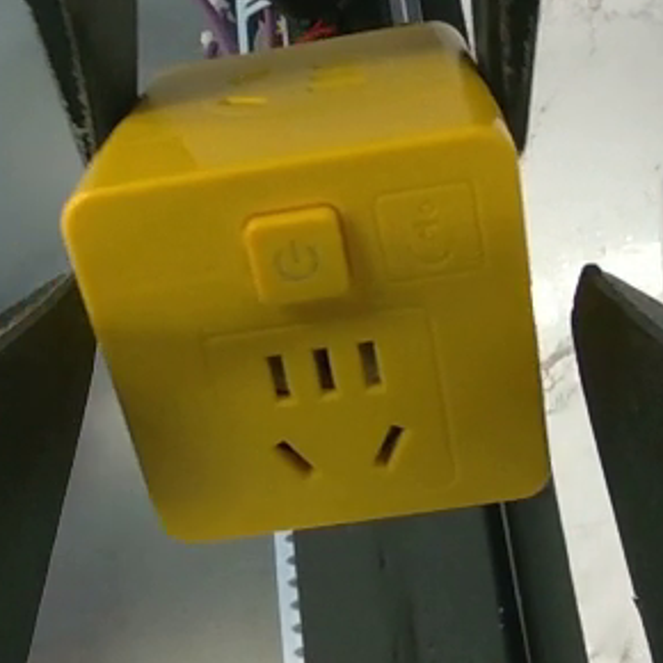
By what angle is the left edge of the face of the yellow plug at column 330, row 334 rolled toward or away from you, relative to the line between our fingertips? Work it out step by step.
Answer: Normal (right, down, forward): (-0.01, 0.51, -0.86)
Line between the fingertips: (1.00, -0.01, -0.01)
Result: 0 deg
